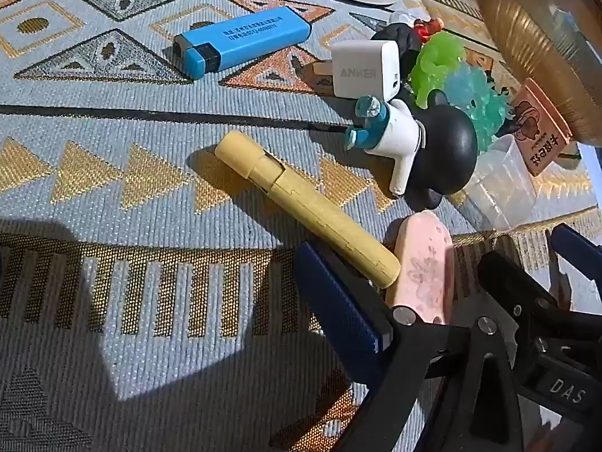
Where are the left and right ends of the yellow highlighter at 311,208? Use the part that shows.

221,138 and 397,278

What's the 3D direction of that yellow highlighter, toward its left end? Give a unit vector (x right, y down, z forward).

x=-0.78, y=-0.62, z=-0.07

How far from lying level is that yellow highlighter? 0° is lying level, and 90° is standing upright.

1°

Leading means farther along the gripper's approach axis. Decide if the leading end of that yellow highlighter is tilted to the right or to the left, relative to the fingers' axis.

to the left

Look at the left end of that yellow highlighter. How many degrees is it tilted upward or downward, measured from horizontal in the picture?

39° upward

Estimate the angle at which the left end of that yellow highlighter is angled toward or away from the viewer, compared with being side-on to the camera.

4° toward the viewer

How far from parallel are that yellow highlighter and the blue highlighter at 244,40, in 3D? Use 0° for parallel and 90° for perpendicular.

74°

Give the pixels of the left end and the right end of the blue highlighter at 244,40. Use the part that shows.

179,62 and 309,19

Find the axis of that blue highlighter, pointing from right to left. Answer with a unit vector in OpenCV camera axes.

x=-0.70, y=0.49, z=-0.52

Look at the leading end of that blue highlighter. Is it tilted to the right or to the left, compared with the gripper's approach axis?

to the right

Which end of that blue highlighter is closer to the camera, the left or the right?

the left end

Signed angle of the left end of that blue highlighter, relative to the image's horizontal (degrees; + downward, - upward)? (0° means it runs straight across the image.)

18

